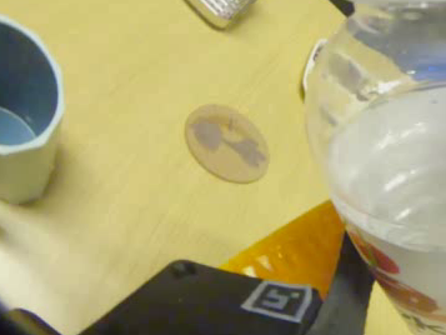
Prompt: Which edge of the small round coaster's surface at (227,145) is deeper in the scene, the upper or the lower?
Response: Upper

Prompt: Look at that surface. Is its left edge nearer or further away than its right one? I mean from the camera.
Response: Nearer

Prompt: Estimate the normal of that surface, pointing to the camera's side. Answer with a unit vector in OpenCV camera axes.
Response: [0.40, -0.47, -0.79]

